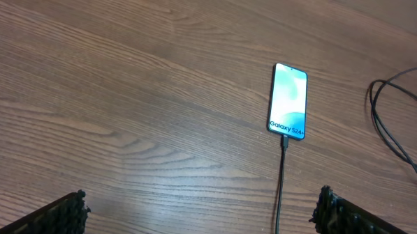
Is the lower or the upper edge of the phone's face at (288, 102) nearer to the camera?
The lower edge.
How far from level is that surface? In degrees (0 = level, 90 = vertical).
1 deg.
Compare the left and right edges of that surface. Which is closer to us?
The left edge.
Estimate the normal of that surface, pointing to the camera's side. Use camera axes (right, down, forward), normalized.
(0.27, -0.37, -0.89)
